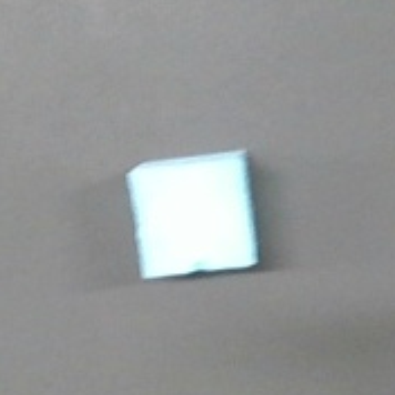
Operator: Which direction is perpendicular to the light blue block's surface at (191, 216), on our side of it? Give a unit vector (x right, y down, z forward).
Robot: (-0.08, 0.10, -0.99)
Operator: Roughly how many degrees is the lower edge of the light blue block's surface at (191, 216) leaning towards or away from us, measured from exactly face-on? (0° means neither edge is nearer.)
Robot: 7° away
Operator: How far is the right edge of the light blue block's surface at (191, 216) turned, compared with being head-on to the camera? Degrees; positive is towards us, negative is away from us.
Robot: 5
